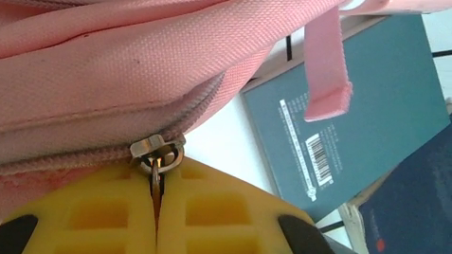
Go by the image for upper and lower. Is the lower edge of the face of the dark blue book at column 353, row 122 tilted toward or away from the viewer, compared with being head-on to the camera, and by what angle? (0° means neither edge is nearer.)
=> Away from the viewer by 12 degrees
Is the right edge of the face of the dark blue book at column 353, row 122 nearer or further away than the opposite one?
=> Further away
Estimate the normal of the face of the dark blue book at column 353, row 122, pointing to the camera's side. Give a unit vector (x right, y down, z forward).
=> x=0.51, y=0.18, z=-0.84
